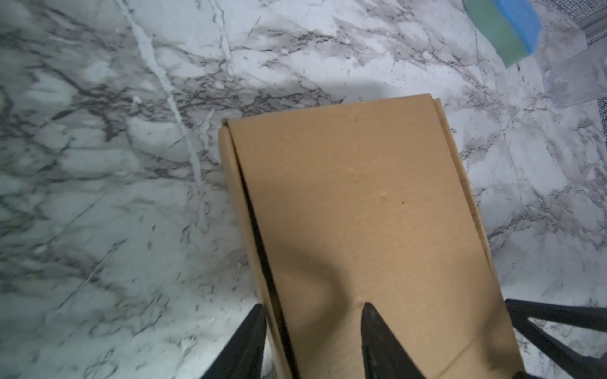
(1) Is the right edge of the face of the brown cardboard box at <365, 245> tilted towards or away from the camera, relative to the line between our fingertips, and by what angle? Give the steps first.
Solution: Normal (right, down, forward): [0.33, -0.19, -0.93]
Line between the fingertips: [1.00, 0.00, -0.03]
Result: away from the camera by 21 deg
